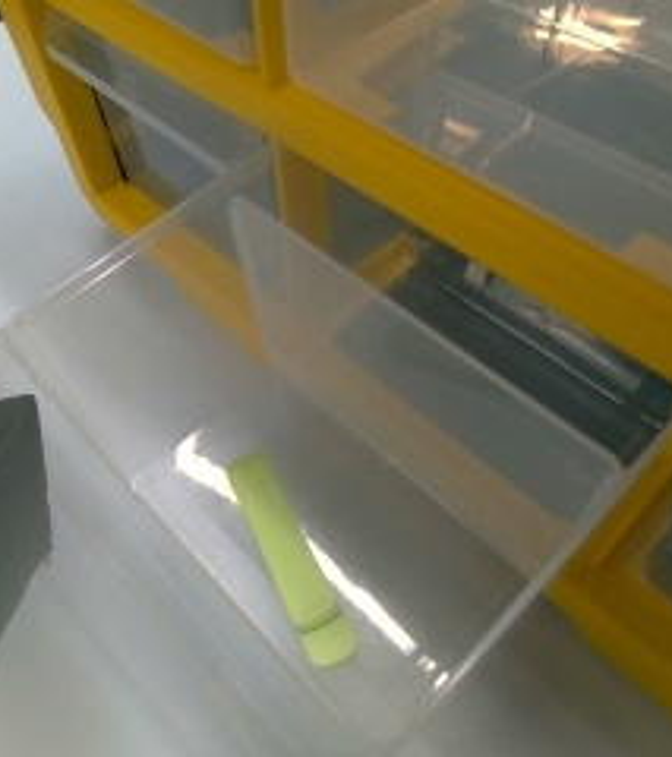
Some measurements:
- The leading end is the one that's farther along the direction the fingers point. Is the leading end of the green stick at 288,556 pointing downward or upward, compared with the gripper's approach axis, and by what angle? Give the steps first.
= Ends: upper 240,456; lower 340,662
Axis, lower to upper (right, down, forward): x=-0.46, y=-0.73, z=0.52
Fingers: x=-0.06, y=-0.30, z=0.95
Result: 36 degrees upward.
